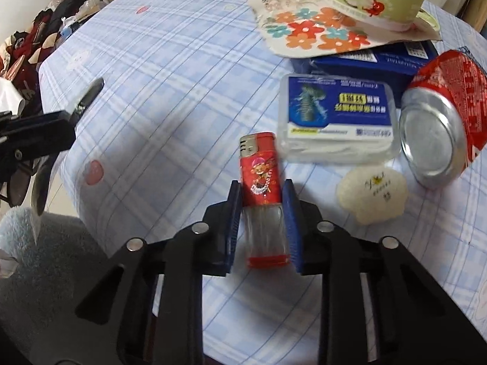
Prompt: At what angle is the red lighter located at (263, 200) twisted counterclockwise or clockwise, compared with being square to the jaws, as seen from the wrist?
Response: counterclockwise by 6°

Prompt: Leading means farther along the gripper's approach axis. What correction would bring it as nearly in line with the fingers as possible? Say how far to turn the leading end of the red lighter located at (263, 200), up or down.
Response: turn it down by 52°

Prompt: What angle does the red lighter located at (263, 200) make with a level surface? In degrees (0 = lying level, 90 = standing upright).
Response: 6°

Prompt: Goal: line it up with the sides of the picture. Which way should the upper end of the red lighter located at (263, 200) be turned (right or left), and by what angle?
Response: turn it right by 5°

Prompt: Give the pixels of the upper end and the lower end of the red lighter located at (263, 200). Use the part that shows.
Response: (258, 133) and (269, 267)

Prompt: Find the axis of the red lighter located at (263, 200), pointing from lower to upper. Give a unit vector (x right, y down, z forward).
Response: [-0.06, -0.98, 0.19]

